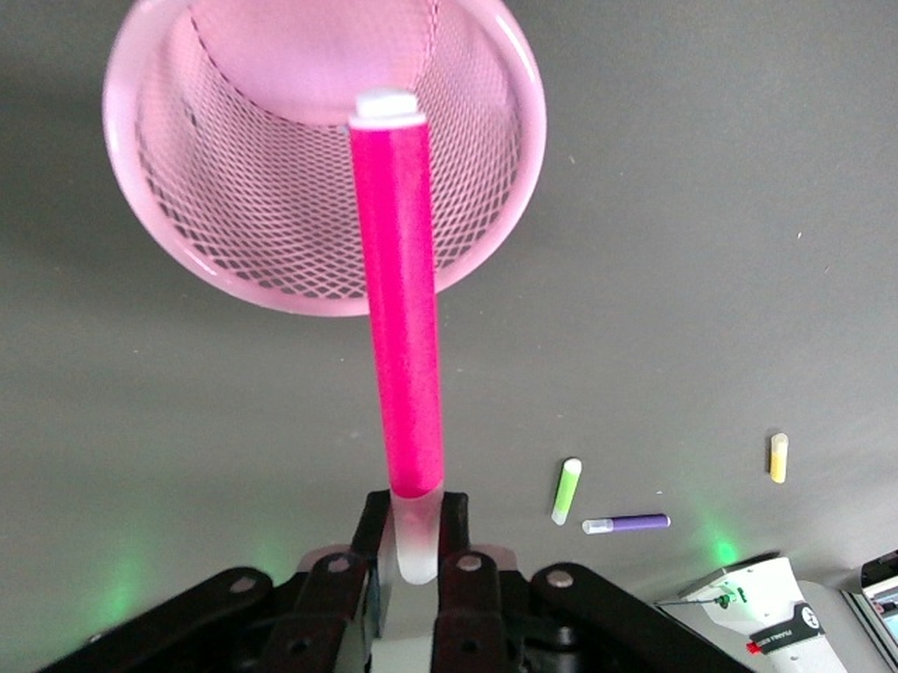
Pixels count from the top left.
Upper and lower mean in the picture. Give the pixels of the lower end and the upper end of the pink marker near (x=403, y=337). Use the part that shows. (x=424, y=582) and (x=383, y=89)
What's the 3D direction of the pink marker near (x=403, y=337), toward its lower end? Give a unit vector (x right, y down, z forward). (0.02, 0.83, 0.55)
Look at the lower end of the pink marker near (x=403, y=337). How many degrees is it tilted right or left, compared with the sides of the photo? 5° right
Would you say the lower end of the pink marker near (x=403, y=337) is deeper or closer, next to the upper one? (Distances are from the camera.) deeper
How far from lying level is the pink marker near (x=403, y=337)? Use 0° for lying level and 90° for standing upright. 16°
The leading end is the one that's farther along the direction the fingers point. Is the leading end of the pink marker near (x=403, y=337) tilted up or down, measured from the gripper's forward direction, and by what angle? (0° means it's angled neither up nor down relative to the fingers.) 61° down
